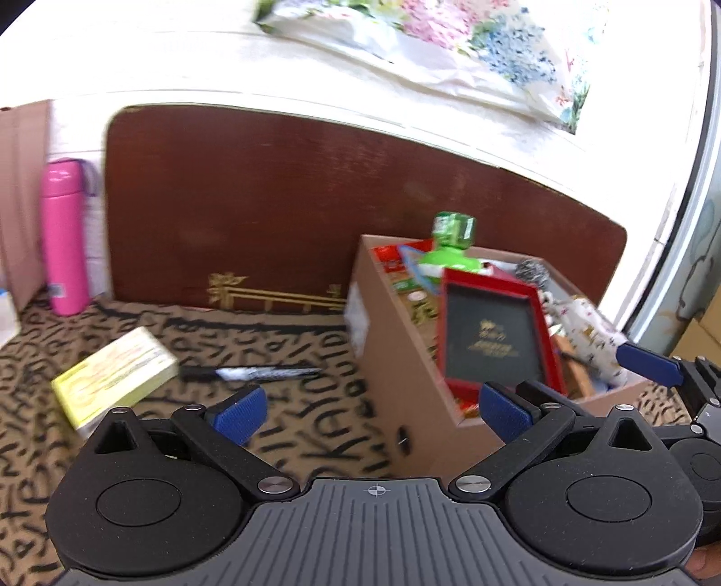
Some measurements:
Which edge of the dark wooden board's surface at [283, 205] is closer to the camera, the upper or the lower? upper
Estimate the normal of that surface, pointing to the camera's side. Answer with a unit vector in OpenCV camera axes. [0.18, 0.49, -0.85]
